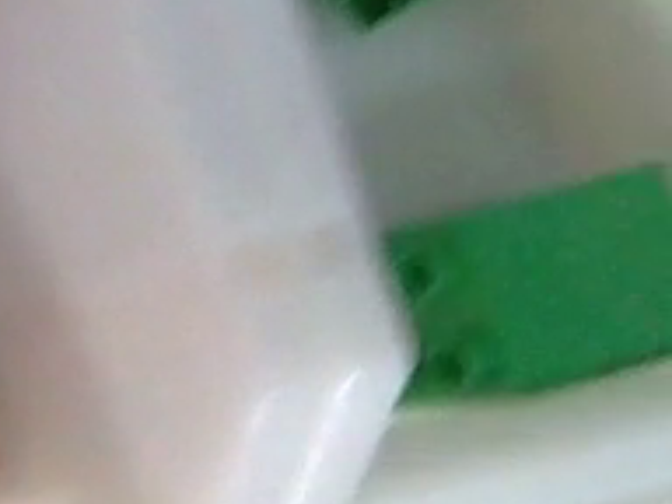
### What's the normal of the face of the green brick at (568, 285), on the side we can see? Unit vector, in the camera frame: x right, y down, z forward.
[0.53, -0.18, -0.83]

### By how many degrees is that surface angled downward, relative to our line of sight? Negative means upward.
-12

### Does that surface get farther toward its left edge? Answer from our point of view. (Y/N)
N

